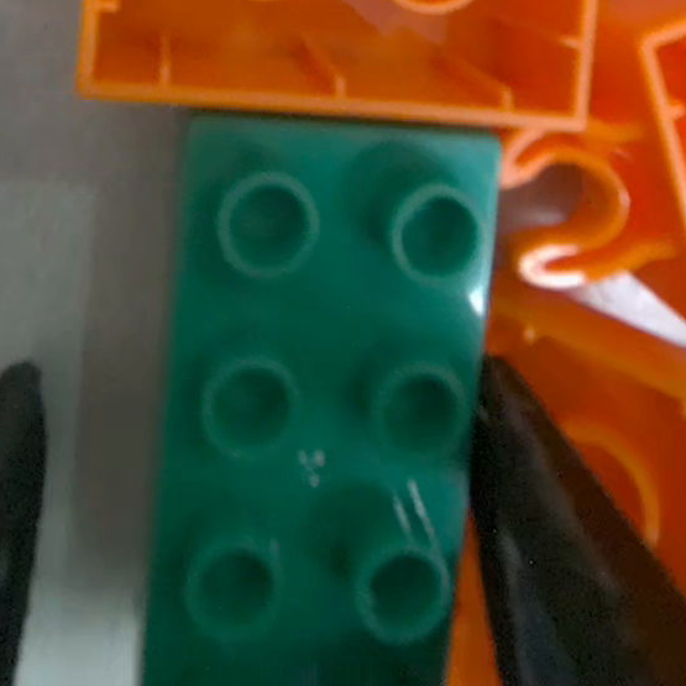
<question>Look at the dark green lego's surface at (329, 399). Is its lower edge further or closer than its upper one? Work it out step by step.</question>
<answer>Normal (right, down, forward): [0.15, 0.43, -0.89]
Result: further</answer>
